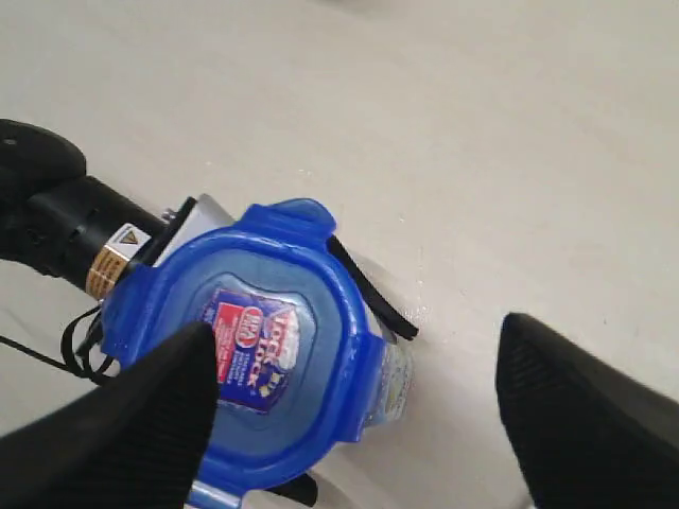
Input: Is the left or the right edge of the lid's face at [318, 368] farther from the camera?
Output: the left edge
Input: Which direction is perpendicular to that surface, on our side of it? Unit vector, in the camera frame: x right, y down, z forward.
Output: (-0.30, -0.28, -0.91)
